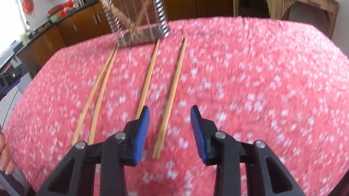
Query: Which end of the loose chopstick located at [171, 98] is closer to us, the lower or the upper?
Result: The lower end
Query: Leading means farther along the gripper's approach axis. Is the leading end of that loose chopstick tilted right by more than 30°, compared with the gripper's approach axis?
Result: No
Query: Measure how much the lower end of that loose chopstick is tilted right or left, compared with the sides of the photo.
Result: 14° left
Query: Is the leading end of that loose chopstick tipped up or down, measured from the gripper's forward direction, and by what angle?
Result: 29° up
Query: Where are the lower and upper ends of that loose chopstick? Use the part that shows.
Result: [155, 159] and [186, 36]
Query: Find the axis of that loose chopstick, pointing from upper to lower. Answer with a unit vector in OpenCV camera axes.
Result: [-0.18, 0.78, -0.60]
